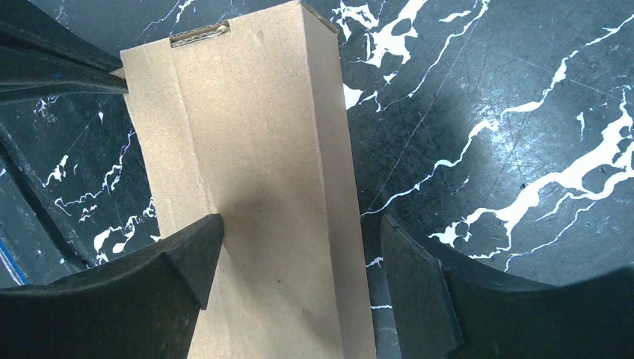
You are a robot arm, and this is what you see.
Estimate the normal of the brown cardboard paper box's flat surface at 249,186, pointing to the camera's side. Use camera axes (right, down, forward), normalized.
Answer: x=-0.33, y=0.22, z=-0.92
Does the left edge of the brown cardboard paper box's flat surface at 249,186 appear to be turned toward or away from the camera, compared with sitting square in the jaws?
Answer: Away from the camera
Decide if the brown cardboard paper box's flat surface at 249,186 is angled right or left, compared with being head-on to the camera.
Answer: Left
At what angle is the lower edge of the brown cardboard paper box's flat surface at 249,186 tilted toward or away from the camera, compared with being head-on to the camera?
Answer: 16° away from the camera
